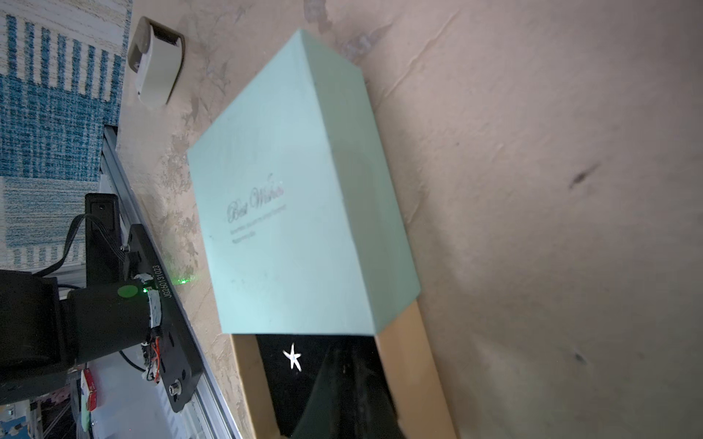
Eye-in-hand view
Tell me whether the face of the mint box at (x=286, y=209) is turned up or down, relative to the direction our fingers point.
up
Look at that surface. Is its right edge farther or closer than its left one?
closer
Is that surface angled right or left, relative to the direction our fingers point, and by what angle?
36° left
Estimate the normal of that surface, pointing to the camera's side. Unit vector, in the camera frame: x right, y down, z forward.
[-0.55, 0.04, -0.84]
